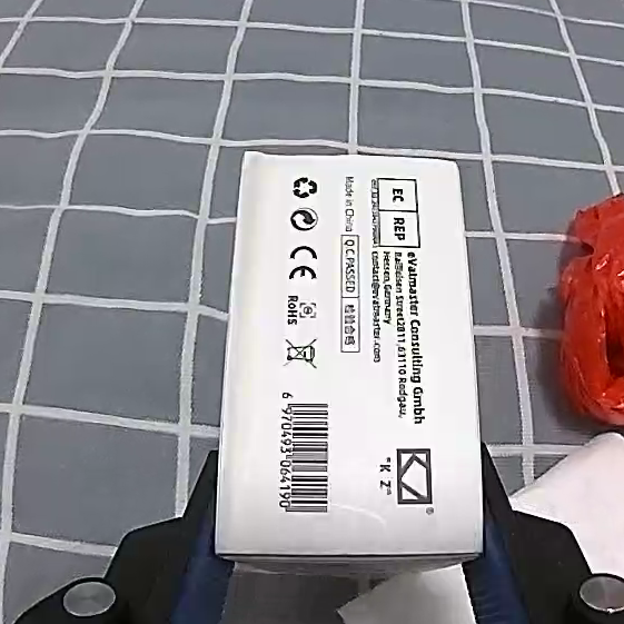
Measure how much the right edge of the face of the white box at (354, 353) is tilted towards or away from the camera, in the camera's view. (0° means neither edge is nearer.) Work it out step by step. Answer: Normal (right, down, forward): [0.00, -0.40, -0.92]
Result: Away by 4°
